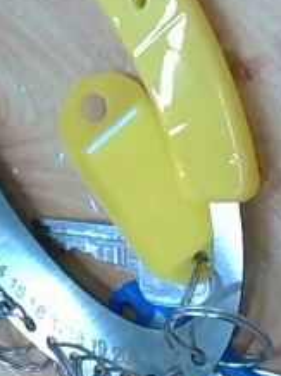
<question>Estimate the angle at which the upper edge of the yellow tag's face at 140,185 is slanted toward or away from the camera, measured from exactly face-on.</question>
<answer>2 degrees toward</answer>
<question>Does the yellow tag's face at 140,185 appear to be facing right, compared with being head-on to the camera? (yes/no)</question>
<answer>no</answer>
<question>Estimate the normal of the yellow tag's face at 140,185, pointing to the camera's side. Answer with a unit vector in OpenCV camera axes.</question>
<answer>[-0.52, 0.04, -0.85]</answer>
